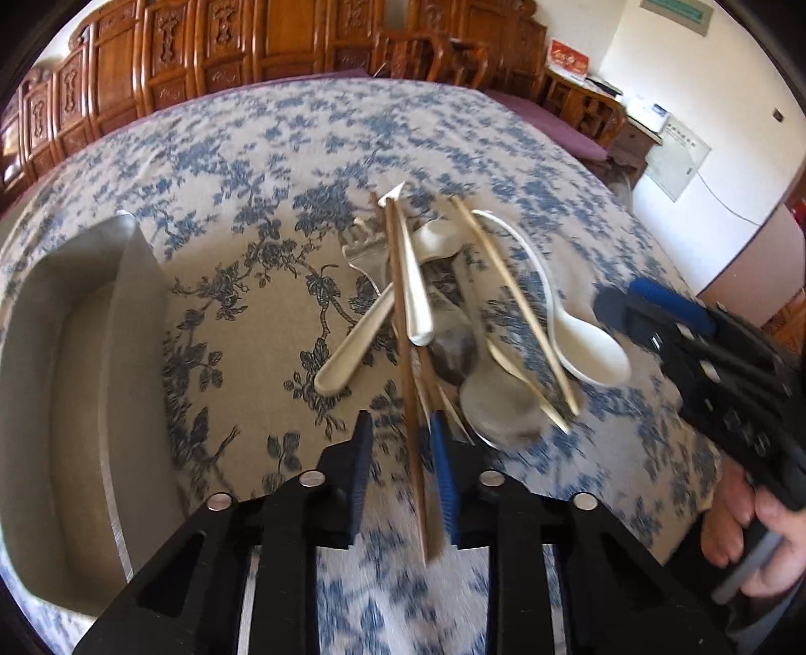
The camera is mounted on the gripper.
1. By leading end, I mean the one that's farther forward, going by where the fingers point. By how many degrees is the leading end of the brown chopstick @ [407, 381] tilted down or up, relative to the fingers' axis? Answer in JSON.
{"direction": "up", "degrees": 54}
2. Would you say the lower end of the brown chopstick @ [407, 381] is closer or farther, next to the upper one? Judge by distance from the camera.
Closer
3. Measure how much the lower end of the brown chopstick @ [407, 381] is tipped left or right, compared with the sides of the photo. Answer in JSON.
{"direction": "right", "degrees": 6}
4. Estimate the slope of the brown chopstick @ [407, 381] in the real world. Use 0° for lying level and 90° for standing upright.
8°
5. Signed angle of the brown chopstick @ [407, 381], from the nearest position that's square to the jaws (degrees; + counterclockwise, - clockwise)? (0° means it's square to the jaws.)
7
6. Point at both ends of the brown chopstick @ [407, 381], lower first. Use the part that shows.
[425, 563] and [389, 199]
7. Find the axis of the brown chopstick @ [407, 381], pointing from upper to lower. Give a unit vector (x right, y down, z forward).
[0.09, 0.91, -0.40]
